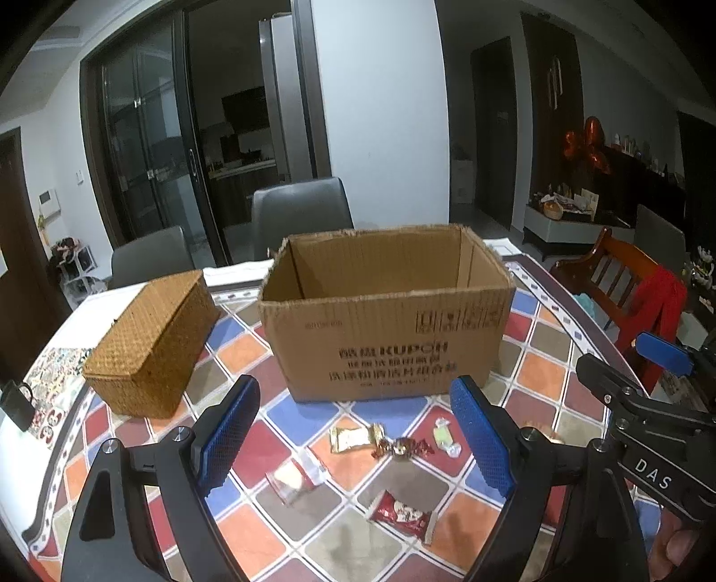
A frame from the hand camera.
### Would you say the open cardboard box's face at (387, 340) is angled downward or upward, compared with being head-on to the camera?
Down.

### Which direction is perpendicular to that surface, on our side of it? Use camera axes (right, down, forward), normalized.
[0.00, 0.57, -0.82]

